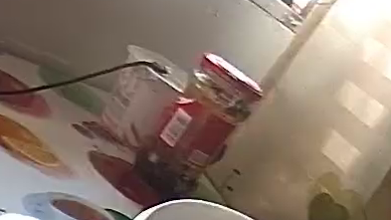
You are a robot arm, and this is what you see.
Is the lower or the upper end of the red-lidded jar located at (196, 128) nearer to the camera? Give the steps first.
Ends: lower (157, 191); upper (234, 66)
Axis, upper to lower (right, down, forward): (-0.52, 0.83, 0.18)
Result: the upper end

